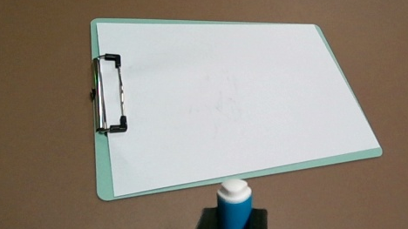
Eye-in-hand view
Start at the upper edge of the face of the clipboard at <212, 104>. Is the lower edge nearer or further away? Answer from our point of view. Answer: nearer
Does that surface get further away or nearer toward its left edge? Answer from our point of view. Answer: nearer
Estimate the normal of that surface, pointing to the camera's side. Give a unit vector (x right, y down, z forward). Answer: x=0.17, y=-0.55, z=-0.82
